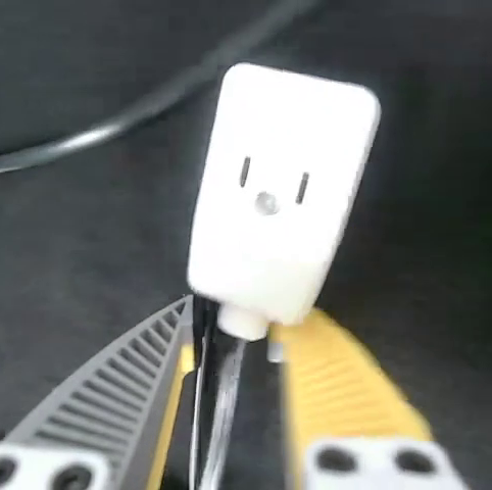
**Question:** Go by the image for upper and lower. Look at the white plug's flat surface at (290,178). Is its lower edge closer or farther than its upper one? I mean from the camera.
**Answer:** farther

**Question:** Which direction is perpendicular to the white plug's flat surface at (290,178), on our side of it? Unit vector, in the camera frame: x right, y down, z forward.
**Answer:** (-0.22, 0.31, -0.93)

